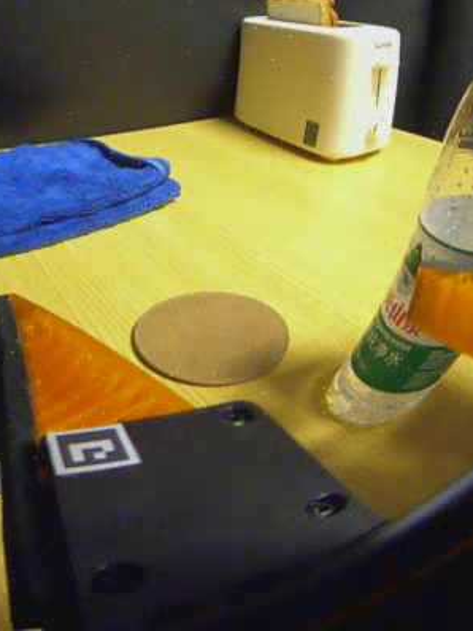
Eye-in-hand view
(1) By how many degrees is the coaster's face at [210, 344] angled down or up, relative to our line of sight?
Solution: 45° up
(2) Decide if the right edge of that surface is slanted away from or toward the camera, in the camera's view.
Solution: Away
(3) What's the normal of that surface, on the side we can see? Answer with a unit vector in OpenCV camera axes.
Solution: (0.20, -0.74, -0.64)
